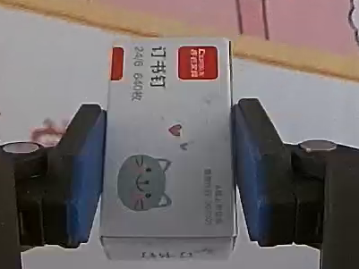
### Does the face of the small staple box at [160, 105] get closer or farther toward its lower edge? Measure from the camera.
Closer.

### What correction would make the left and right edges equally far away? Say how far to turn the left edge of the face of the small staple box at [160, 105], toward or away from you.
Turn it away from me by 1 deg.

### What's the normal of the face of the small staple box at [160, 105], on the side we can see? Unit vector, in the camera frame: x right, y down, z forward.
x=0.03, y=-0.36, z=-0.93

